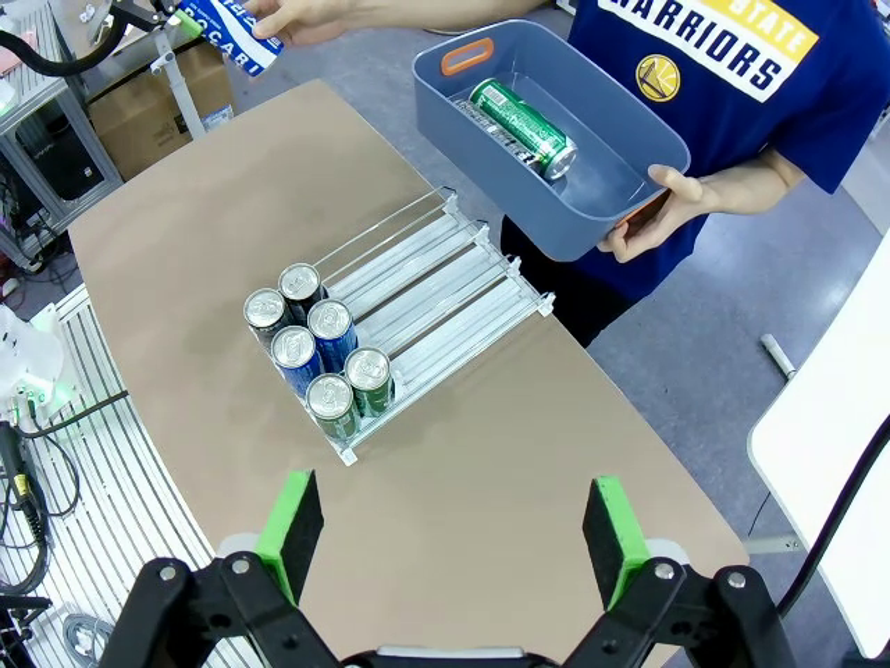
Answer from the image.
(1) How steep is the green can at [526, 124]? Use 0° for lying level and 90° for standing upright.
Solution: 3 degrees.
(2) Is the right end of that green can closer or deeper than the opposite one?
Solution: Closer.
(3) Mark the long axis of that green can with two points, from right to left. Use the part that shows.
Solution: [572, 166] and [478, 84]
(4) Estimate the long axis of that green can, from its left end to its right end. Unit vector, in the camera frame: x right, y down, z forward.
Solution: [0.64, 0.74, -0.20]
